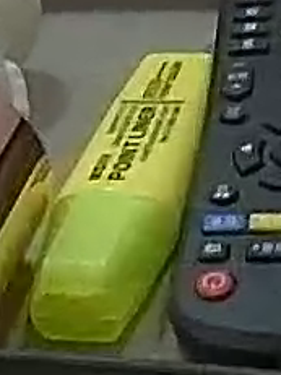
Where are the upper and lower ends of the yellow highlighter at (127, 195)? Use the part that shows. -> (180, 43) and (76, 349)
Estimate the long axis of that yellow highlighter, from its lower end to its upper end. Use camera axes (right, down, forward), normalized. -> [0.18, -0.56, 0.81]
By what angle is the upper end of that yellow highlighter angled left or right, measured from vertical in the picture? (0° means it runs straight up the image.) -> Right by 19°
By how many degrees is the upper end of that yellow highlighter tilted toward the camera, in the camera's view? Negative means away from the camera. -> -56
